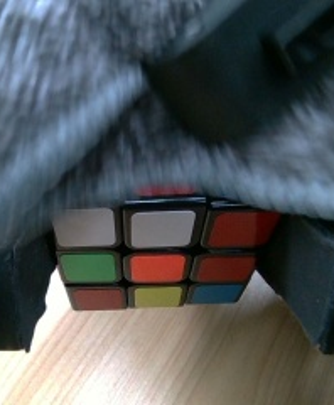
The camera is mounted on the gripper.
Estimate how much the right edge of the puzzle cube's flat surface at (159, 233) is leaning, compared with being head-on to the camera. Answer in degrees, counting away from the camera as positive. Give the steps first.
Normal (right, down, forward): [0.10, 0.65, -0.75]
Result: 7
